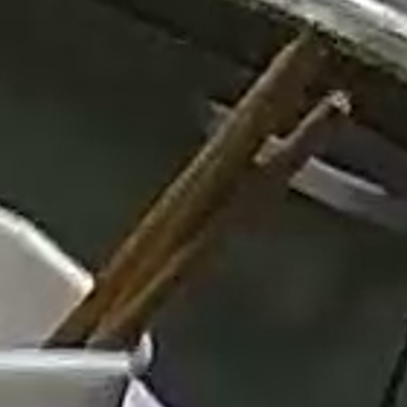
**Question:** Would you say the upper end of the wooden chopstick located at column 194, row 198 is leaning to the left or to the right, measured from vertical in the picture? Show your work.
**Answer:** Ends: upper column 319, row 39; lower column 67, row 358
Result: Right

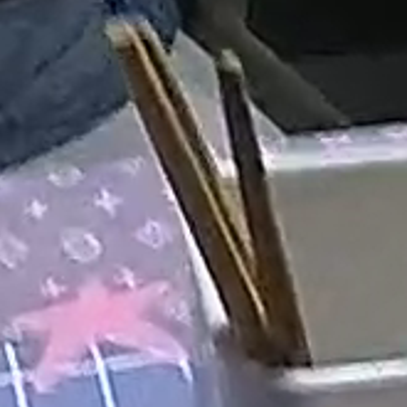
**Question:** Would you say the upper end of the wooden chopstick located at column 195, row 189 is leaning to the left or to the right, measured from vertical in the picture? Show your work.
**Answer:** Ends: upper column 125, row 17; lower column 266, row 362
Result: Left

